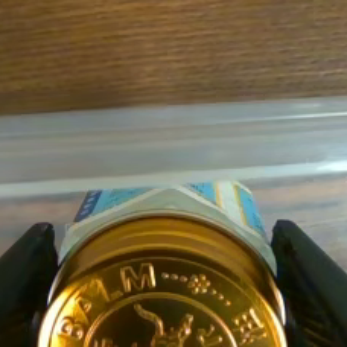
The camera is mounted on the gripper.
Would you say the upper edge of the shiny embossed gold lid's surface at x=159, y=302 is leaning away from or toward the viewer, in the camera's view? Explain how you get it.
Normal (right, down, forward): x=0.01, y=0.22, z=-0.98
Result: Toward
